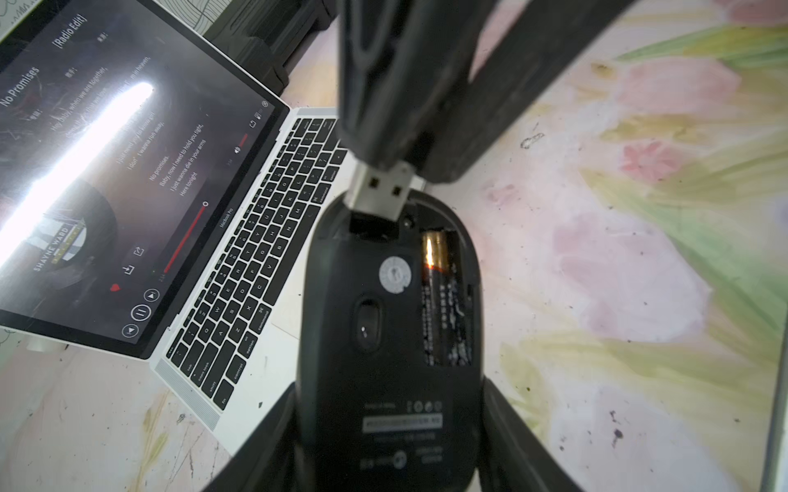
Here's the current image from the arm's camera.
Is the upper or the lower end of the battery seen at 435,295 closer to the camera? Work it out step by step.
Ends: lower 435,366; upper 435,230
Axis, upper to lower (right, down, forward): (-0.05, 0.94, -0.34)
Result: Lower.
